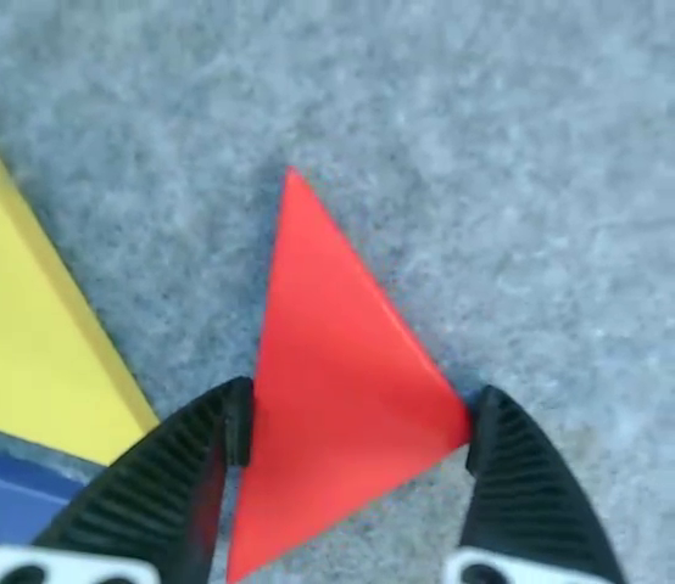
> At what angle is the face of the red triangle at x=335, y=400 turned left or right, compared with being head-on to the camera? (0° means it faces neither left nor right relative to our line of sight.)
0°.
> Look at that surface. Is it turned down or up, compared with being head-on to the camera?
Down.
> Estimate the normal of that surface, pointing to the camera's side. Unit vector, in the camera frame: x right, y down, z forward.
(0.00, 0.30, -0.95)
